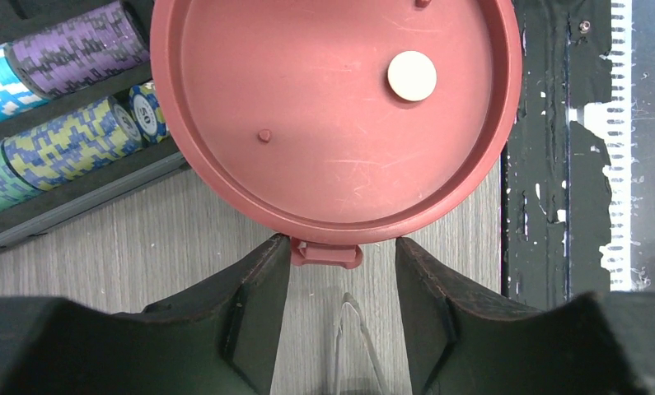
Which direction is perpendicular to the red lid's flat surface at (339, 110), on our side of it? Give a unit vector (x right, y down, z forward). (0.08, 0.00, -1.00)
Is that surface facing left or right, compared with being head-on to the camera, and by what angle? Right by 7 deg.
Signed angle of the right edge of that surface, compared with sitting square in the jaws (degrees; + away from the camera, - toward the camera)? 8
